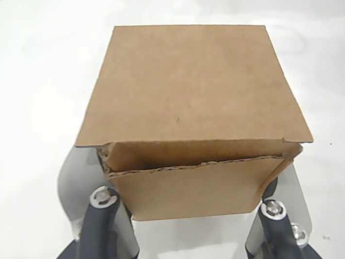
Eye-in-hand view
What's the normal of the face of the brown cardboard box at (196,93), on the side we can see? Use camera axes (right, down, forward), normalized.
x=-0.05, y=-0.66, z=-0.75
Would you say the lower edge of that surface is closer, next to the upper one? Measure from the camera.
Yes
